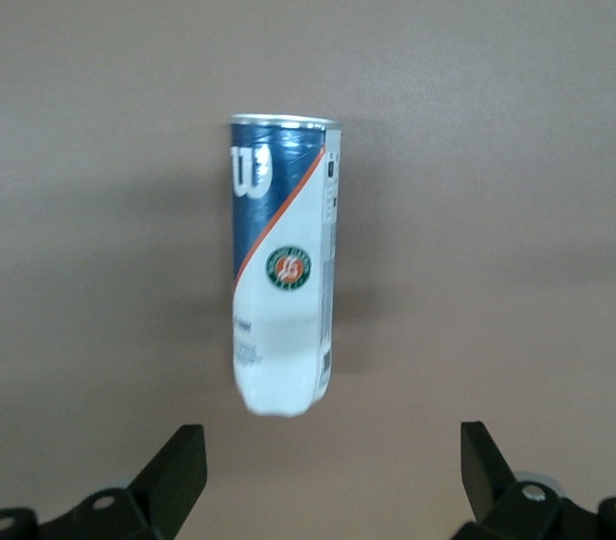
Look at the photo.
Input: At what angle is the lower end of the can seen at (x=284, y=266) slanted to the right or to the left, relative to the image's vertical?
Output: 1 degree left
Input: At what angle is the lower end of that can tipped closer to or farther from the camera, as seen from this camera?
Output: 16 degrees farther
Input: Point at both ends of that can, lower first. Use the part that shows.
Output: (x=282, y=416) and (x=286, y=115)
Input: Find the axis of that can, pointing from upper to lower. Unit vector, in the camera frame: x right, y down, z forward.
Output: (-0.03, 0.96, 0.26)
